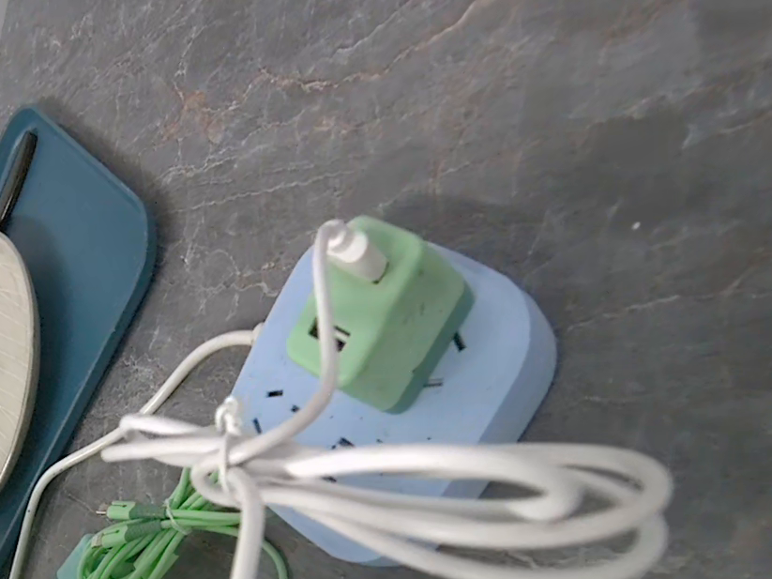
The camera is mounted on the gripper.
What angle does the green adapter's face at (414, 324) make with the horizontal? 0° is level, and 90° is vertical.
89°

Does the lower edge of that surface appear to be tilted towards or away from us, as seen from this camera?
away from us

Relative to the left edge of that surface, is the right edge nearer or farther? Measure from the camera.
farther

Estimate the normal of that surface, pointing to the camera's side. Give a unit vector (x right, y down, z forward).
[0.77, 0.32, -0.54]

